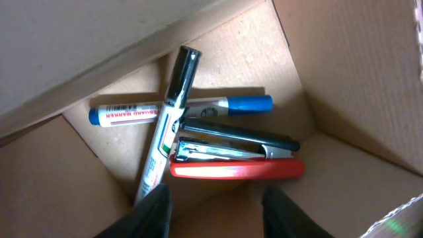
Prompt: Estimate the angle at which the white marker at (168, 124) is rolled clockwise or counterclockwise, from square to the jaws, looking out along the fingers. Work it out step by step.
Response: Ends: upper (191, 48); lower (143, 204)
Axis, lower to upper (right, down, forward): x=0.33, y=-0.91, z=-0.24
Fingers: x=0.01, y=-0.44, z=0.90
Result: clockwise by 19 degrees

